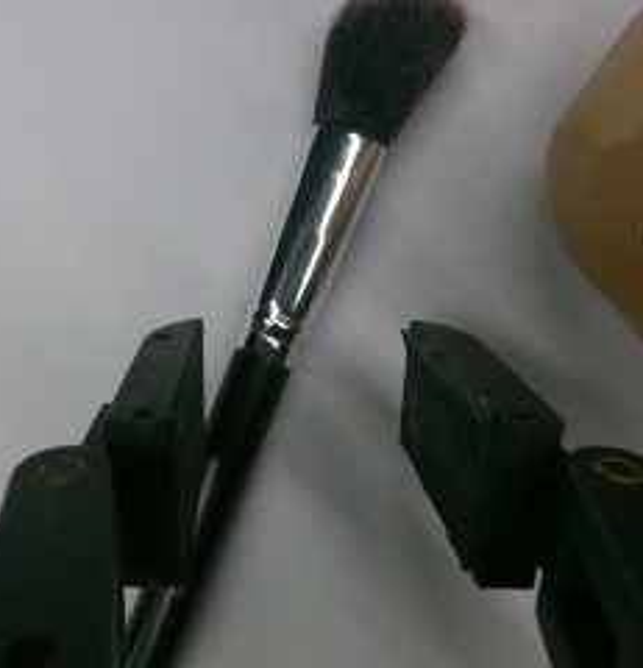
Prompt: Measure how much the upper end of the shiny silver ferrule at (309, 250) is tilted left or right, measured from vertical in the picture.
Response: 21° right

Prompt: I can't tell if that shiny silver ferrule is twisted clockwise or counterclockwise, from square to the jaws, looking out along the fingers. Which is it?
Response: Clockwise

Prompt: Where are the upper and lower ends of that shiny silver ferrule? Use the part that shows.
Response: (355, 133) and (266, 360)

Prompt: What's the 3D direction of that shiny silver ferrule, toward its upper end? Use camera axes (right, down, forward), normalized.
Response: (0.36, -0.93, 0.05)

